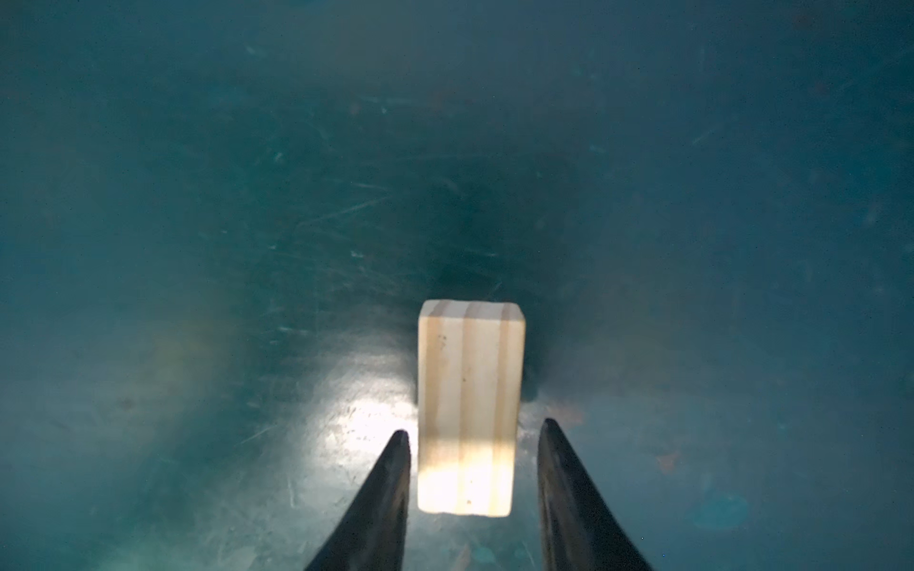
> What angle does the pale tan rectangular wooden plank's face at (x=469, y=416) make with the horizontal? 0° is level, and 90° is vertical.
2°
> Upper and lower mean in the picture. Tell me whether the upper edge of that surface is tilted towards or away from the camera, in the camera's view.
towards
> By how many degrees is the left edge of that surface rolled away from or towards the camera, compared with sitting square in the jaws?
away by 2°
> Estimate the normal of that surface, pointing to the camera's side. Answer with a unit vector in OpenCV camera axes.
x=-0.04, y=0.25, z=-0.97
